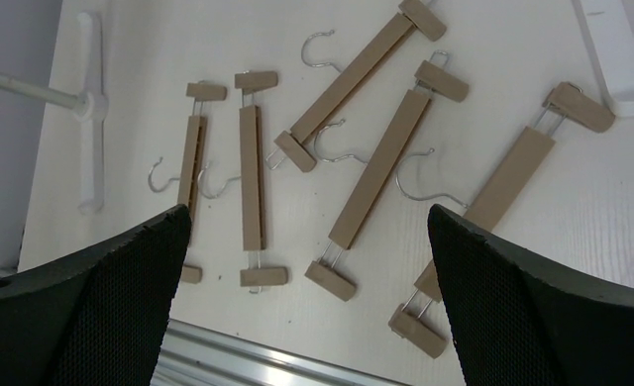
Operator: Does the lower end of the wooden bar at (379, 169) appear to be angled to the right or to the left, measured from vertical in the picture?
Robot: left
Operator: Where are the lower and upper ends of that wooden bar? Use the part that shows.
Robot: (337, 244) and (422, 93)
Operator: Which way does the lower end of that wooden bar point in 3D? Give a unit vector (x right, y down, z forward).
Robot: (-0.47, 0.86, 0.18)
